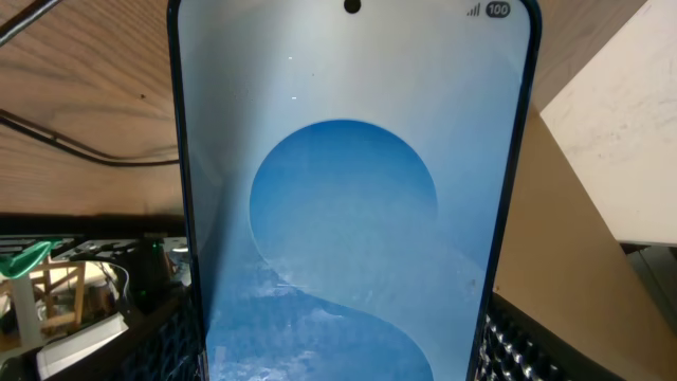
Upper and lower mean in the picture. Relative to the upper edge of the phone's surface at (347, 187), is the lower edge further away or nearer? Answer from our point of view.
Further away
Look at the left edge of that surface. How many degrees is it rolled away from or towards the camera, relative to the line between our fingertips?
Away from the camera by 1°
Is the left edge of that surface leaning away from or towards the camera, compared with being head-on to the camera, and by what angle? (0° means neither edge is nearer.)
0°
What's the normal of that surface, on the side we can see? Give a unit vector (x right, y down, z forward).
(-0.03, 0.27, -0.96)
